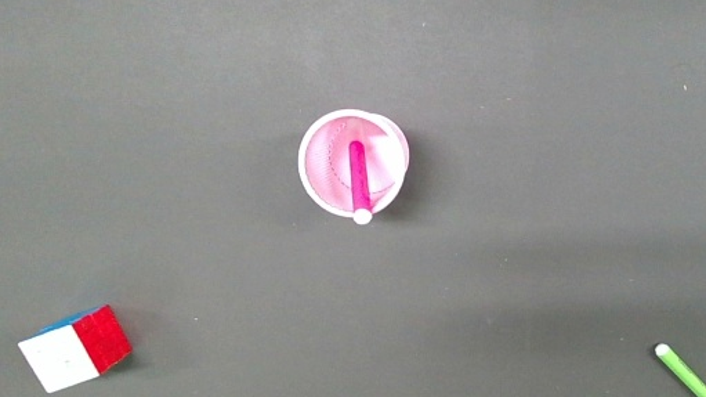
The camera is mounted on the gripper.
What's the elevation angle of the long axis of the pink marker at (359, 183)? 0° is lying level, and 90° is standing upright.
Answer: 54 degrees
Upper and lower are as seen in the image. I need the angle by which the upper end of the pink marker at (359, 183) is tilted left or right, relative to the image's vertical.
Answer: left by 5 degrees
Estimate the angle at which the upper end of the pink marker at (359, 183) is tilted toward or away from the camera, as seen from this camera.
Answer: away by 49 degrees
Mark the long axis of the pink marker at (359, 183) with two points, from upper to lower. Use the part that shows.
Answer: (356, 141) and (363, 224)
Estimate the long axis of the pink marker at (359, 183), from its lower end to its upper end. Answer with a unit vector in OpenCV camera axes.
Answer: x=-0.05, y=-0.68, z=0.73
